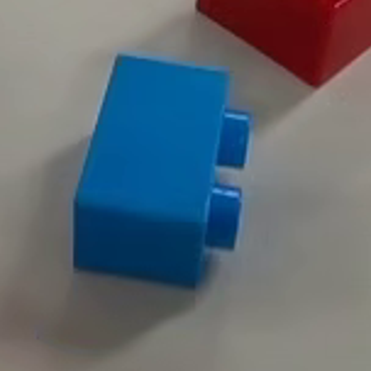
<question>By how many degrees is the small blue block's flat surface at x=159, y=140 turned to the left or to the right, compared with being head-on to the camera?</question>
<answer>To the right by 5°</answer>
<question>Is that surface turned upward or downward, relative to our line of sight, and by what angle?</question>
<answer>Upward by 43°</answer>
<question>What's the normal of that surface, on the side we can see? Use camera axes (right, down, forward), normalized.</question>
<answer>[0.09, -0.65, -0.76]</answer>
